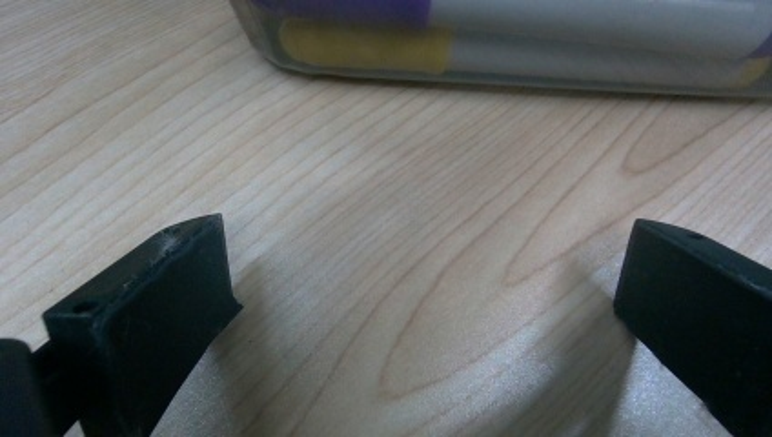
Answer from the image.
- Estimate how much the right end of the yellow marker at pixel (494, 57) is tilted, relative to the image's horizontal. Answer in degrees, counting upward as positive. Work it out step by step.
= Ends: right (765, 75); left (281, 43)
Result: -4
